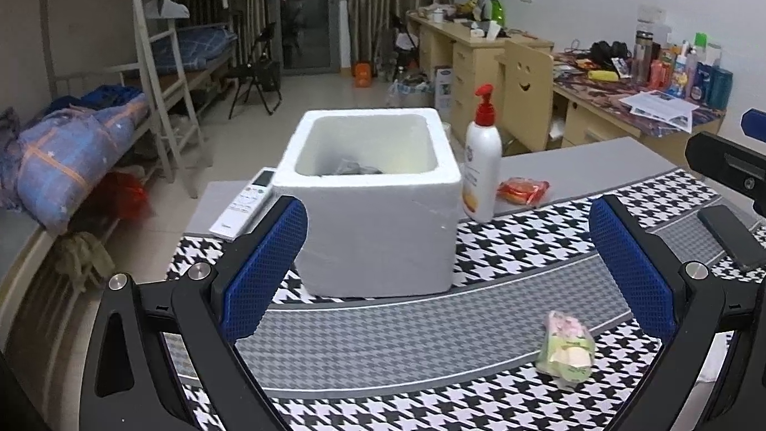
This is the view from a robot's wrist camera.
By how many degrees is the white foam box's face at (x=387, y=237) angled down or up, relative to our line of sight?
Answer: Down by 43 deg
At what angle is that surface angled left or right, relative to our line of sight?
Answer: Right by 2 deg
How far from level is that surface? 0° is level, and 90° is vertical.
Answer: 90 deg
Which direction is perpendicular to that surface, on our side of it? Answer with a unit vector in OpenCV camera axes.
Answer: x=0.01, y=0.63, z=-0.77
